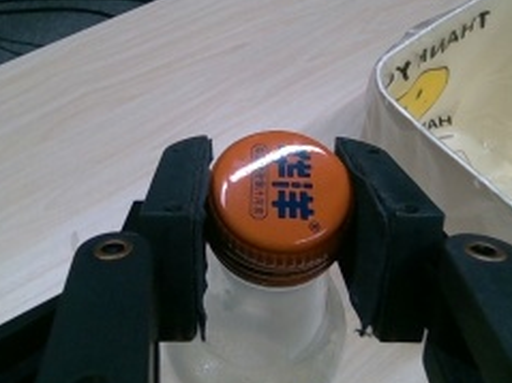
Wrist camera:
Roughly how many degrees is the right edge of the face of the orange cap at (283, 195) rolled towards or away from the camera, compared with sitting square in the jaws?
0°
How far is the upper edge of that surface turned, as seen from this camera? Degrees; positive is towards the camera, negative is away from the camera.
-33
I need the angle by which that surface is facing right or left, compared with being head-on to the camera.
6° right
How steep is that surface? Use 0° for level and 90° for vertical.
4°
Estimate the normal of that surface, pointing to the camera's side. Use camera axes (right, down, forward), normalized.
(0.03, -0.55, -0.84)
